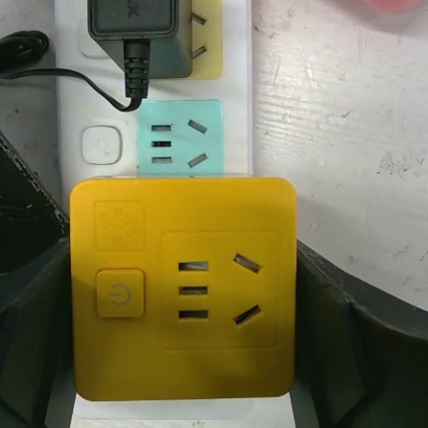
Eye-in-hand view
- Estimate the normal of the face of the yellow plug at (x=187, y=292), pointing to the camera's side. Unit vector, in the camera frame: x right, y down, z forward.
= x=0.06, y=0.07, z=-1.00
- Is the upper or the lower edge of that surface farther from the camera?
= the lower edge
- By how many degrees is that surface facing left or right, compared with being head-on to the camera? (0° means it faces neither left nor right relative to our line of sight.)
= 0°
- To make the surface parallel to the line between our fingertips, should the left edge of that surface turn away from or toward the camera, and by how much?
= 0°
